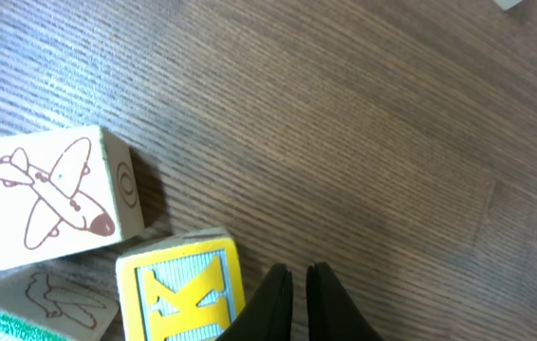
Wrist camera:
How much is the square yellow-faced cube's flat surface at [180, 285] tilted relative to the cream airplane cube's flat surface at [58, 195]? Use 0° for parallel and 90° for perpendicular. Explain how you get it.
Normal (right, down, forward): x=0.16, y=-0.10, z=-0.98
Other normal: x=0.20, y=-0.09, z=-0.98
Result: 2 degrees
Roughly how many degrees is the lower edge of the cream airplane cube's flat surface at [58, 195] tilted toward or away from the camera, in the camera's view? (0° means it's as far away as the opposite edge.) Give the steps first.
Normal (right, down, forward): x=0.20, y=-0.09, z=-0.98
Result: toward by 1 degree
